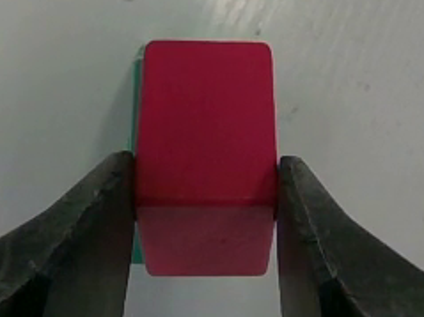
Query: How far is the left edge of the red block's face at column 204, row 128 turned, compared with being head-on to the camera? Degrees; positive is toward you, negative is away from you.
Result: 1
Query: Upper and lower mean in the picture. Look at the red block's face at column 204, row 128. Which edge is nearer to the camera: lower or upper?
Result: lower
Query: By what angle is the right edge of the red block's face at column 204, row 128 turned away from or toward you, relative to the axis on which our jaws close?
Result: 3 deg away
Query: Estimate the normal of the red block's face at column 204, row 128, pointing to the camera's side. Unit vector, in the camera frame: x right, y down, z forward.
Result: x=0.02, y=-0.45, z=-0.89
